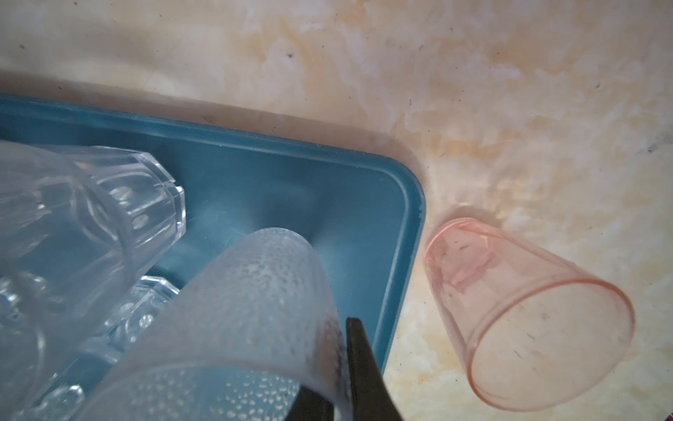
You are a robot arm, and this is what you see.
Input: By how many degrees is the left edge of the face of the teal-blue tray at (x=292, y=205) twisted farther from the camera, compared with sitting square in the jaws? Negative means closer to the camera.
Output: -4
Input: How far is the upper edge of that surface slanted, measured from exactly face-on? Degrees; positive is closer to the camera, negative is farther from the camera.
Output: 20
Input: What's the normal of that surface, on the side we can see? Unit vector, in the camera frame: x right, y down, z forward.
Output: x=0.06, y=0.36, z=-0.93
